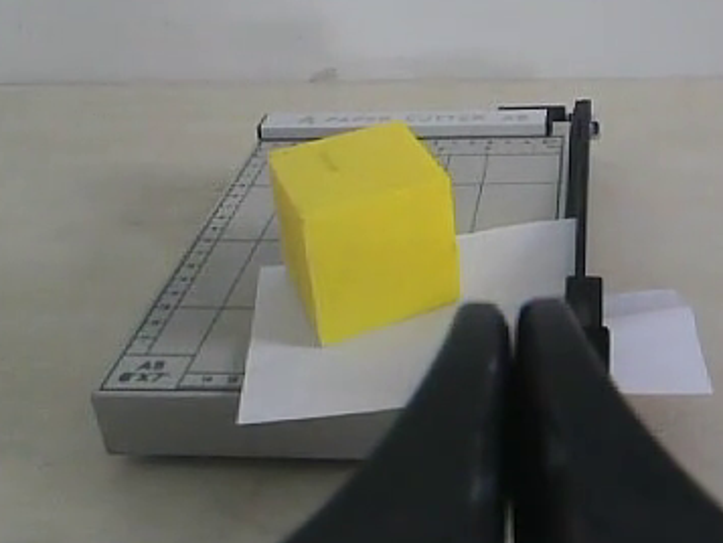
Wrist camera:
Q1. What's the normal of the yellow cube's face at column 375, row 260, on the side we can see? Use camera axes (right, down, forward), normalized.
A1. (0.29, 0.52, -0.80)

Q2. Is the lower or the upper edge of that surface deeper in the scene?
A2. lower

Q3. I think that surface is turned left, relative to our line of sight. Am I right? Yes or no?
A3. no

